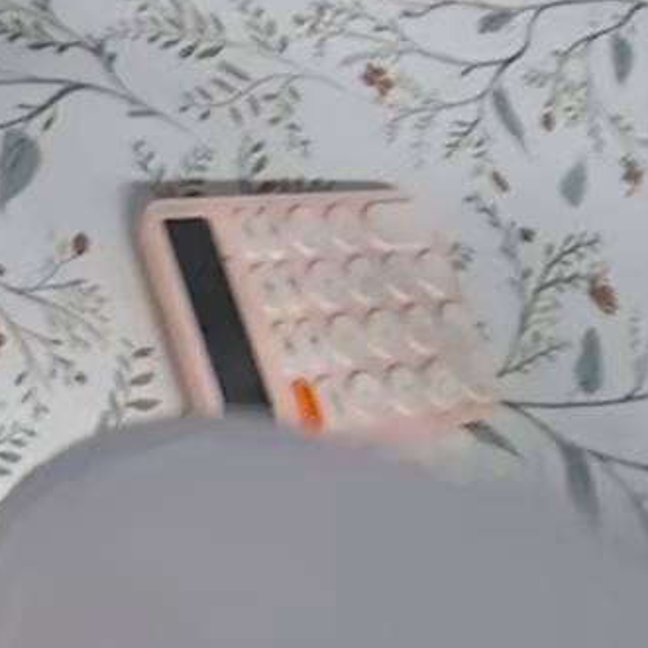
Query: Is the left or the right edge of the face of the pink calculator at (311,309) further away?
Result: Right
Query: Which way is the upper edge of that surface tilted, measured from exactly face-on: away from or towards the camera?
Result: Away
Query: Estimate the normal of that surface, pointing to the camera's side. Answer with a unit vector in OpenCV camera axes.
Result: x=0.64, y=-0.40, z=-0.65
